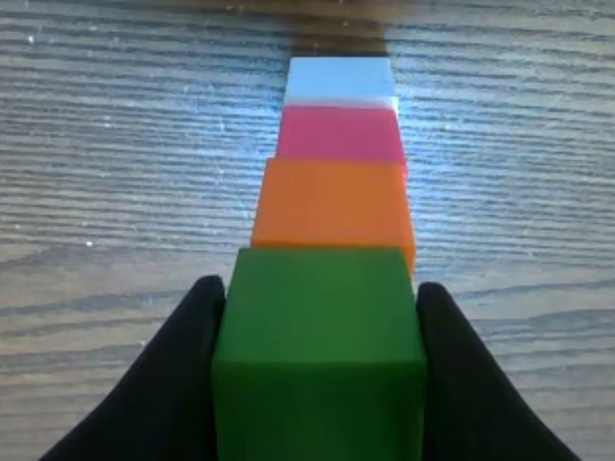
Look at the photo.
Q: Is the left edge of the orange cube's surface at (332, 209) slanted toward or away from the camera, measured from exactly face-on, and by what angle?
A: toward the camera by 1°
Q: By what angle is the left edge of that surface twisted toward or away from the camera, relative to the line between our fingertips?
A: away from the camera by 1°
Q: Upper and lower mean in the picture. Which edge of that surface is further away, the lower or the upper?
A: the upper edge
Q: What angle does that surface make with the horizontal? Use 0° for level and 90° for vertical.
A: 87°
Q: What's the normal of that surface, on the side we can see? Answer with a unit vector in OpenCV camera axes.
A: [-0.01, -0.79, -0.62]
